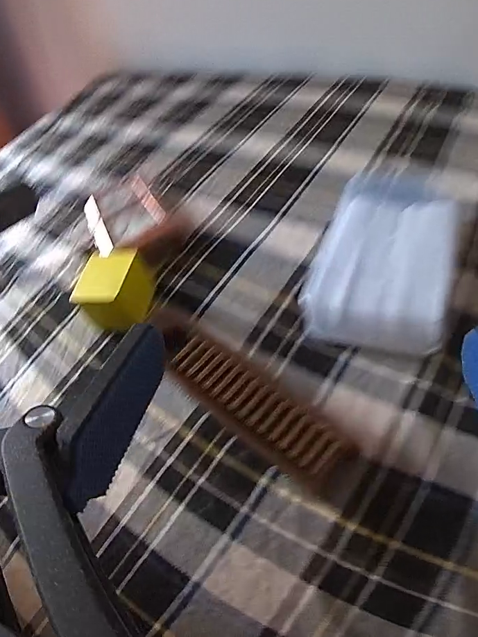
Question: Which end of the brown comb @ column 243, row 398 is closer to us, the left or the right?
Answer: the right end

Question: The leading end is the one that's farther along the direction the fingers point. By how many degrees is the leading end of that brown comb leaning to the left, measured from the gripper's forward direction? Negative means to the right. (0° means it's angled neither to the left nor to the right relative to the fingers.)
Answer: 48

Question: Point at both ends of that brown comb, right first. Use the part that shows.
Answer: column 338, row 475 and column 155, row 314

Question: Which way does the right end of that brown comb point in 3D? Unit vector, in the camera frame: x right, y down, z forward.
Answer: x=0.63, y=0.50, z=-0.60

